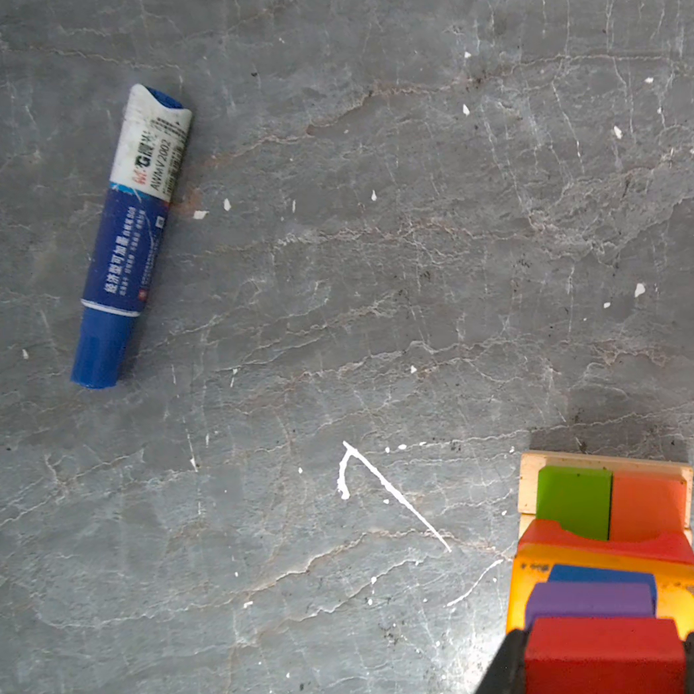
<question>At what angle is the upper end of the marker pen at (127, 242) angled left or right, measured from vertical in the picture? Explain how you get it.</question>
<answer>Ends: upper (160, 92); lower (94, 388)
Result: right by 13°</answer>
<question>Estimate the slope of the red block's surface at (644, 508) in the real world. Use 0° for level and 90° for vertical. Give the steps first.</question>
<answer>Normal (right, down, forward): x=-0.55, y=-0.17, z=-0.81
Up: x=-0.54, y=-0.10, z=-0.83
Result: 4°</answer>
